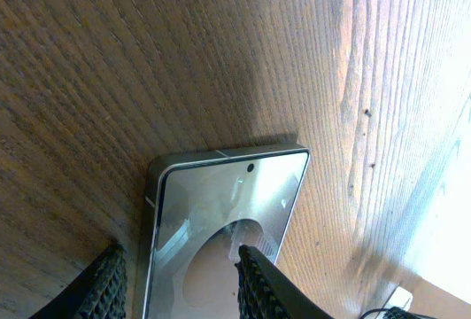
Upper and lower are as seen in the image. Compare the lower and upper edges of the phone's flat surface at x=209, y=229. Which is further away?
lower
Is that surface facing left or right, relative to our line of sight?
right
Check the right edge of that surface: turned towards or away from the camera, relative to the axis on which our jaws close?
away
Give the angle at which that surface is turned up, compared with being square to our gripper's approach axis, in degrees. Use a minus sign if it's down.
-1
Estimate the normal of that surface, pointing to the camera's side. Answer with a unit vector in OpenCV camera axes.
x=0.66, y=0.38, z=-0.65
